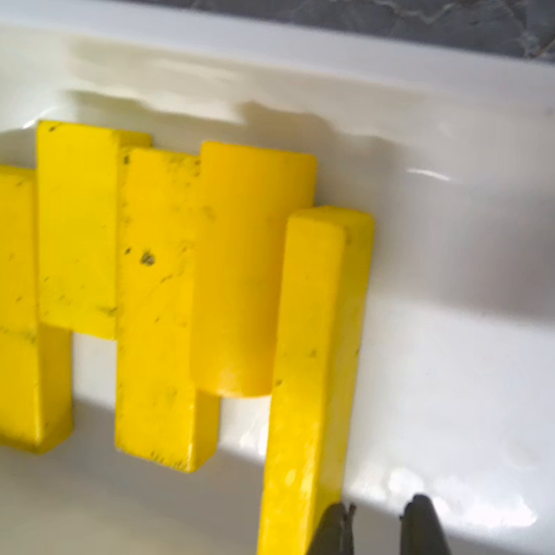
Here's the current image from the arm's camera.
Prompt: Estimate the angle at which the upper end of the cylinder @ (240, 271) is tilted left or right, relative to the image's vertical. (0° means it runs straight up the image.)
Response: Right by 6 deg

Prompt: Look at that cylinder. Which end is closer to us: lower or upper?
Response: The upper end

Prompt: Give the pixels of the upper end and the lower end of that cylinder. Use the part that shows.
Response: (253, 146) and (227, 397)

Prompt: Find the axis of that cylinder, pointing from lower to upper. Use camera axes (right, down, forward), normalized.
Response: [0.12, -0.95, -0.28]

